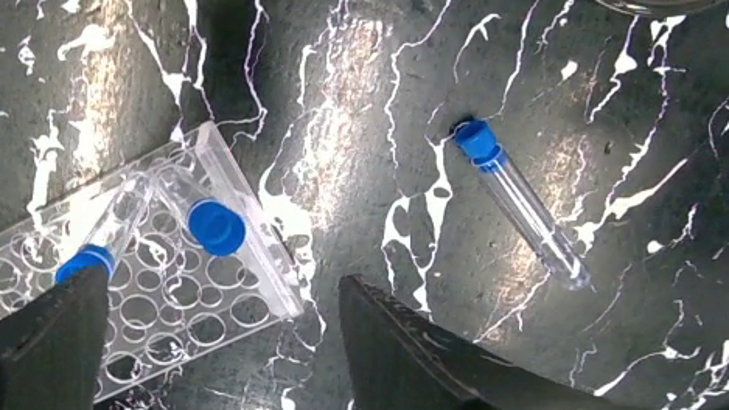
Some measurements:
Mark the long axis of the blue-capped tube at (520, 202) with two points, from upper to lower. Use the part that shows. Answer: (462, 123) and (582, 288)
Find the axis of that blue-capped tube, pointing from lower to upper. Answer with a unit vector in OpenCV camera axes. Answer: [-0.56, -0.64, -0.53]
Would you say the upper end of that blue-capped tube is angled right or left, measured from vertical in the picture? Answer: Left.
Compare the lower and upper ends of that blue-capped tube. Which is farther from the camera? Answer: The lower end.
